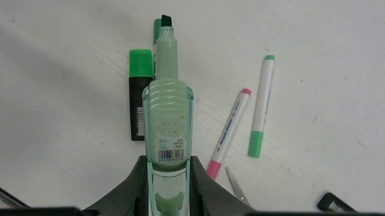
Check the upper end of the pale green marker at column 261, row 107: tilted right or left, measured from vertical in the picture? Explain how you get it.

Ends: upper column 270, row 54; lower column 253, row 157
Result: right

